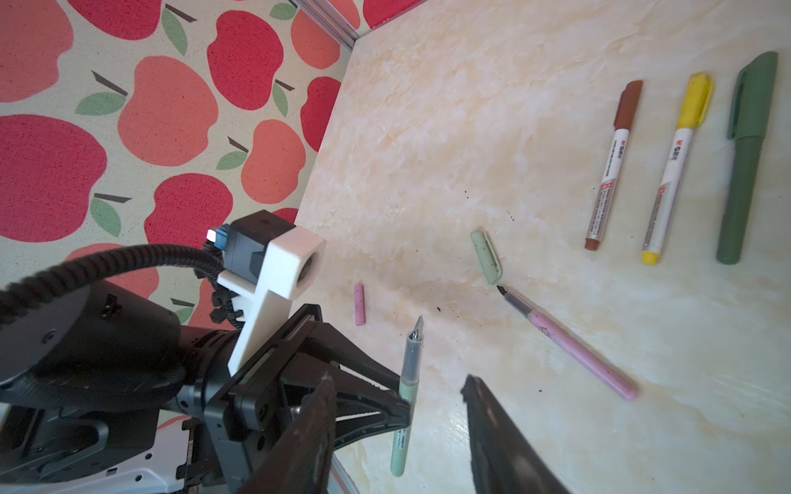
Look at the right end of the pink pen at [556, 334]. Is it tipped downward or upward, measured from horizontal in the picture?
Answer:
downward
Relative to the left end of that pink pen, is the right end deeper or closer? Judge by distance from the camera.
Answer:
closer
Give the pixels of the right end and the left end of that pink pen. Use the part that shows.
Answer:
[634, 397] and [497, 286]
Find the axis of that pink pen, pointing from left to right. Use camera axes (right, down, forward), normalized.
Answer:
[0.53, 0.51, -0.68]
